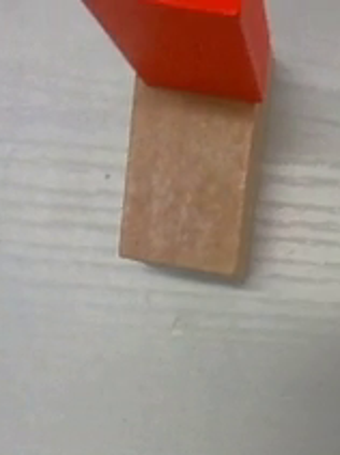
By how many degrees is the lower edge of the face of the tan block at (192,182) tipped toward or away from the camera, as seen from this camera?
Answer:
toward by 7 degrees
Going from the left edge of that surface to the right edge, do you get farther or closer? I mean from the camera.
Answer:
closer
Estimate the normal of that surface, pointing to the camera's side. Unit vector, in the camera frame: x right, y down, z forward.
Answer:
[-0.17, -0.08, -0.98]
